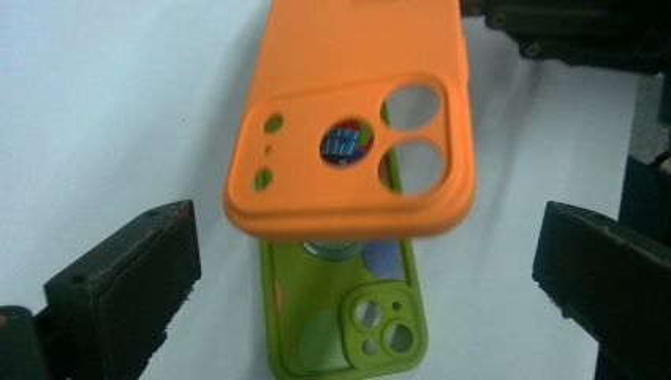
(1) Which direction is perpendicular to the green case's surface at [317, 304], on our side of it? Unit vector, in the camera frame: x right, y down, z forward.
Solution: [0.12, -0.31, -0.94]
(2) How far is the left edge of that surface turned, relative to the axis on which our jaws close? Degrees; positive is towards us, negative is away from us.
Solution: 7
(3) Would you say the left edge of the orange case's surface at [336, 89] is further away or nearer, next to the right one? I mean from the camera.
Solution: further away
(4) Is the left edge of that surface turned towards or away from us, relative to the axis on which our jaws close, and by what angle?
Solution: away by 16 degrees
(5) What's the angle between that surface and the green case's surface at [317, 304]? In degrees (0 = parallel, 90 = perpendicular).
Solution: 25 degrees
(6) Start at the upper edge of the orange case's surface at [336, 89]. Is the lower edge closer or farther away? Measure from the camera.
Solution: closer
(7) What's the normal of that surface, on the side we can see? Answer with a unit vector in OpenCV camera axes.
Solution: [-0.28, -0.45, -0.85]
